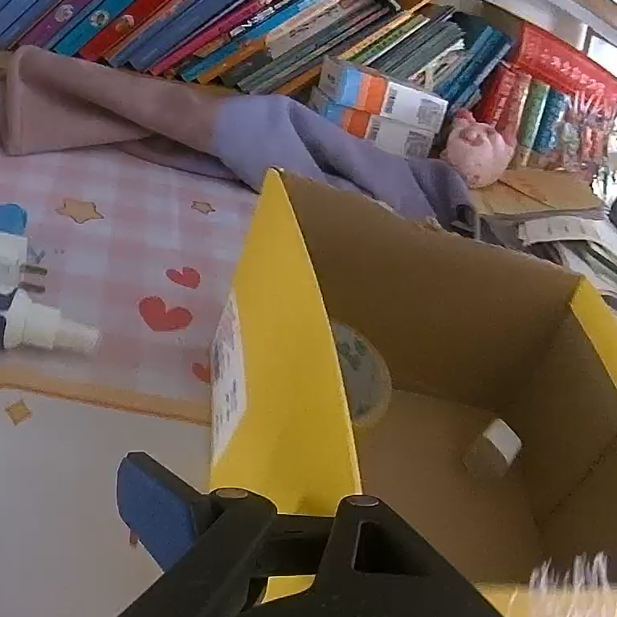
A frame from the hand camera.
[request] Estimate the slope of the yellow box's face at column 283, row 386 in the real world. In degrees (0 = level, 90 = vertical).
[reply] 89 deg.
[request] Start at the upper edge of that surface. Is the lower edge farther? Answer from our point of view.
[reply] No.
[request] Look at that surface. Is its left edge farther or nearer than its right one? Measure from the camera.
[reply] Farther.
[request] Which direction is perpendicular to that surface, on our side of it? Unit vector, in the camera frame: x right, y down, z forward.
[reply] x=-0.91, y=-0.22, z=-0.35
